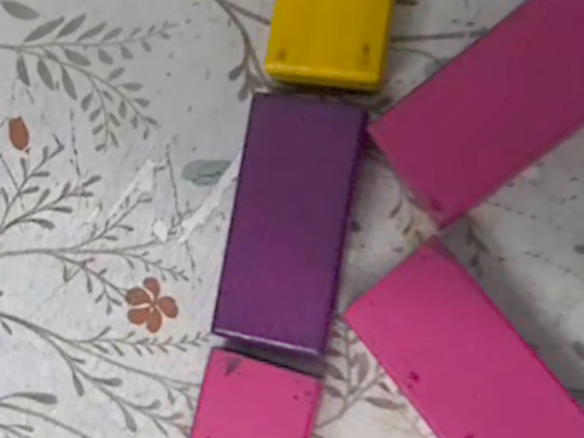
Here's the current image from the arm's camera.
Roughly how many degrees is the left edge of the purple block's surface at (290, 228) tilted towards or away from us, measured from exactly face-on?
7° away
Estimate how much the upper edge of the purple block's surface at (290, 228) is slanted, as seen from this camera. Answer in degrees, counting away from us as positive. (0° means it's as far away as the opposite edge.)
6
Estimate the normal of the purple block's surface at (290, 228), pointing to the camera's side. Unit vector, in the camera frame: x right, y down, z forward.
(-0.12, -0.12, -0.99)
